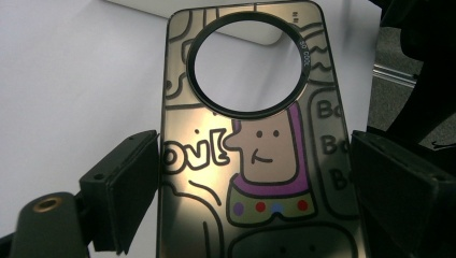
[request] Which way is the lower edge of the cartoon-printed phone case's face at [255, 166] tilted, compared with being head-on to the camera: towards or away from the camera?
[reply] Towards the camera.
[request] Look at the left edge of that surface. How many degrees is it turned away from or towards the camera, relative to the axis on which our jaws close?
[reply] 3 degrees away from the camera.
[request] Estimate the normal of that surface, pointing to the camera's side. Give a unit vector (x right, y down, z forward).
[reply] (-0.06, -0.32, -0.94)
